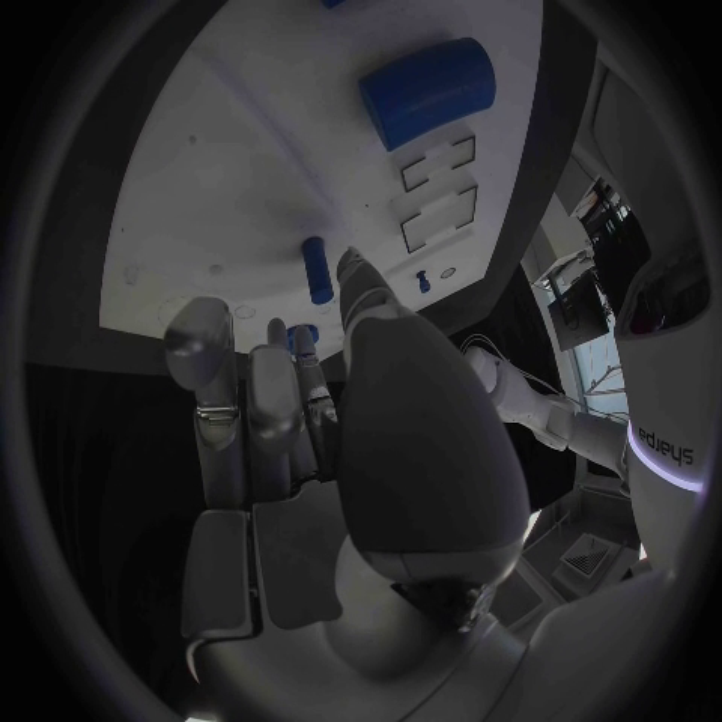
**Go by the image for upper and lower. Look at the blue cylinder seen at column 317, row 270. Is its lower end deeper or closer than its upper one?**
closer

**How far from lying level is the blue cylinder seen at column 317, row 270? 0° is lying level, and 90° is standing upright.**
85 degrees

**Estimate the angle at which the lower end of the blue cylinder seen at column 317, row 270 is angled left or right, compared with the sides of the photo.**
right by 12 degrees

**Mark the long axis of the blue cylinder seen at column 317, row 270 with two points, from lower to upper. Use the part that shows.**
column 324, row 303 and column 310, row 237

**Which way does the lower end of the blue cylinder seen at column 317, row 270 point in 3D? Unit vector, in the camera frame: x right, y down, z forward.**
x=0.30, y=0.95, z=-0.11

